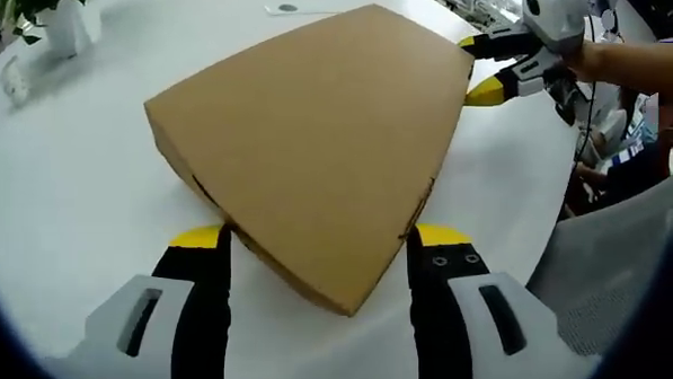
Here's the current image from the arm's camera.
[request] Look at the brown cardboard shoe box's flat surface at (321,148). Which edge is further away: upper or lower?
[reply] The upper edge.
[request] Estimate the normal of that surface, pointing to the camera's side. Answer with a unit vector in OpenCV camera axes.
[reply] [0.21, -0.42, -0.89]
